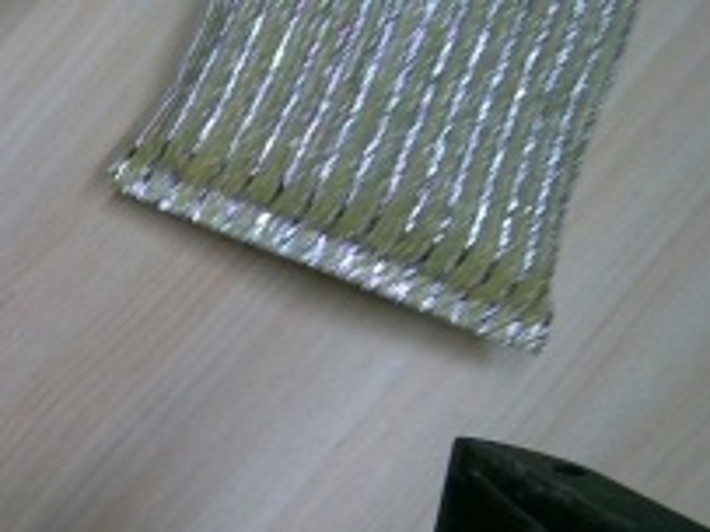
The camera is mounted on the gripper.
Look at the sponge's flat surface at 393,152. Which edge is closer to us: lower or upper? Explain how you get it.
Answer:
Normal (right, down, forward): x=0.43, y=-0.40, z=-0.81
Result: Lower.
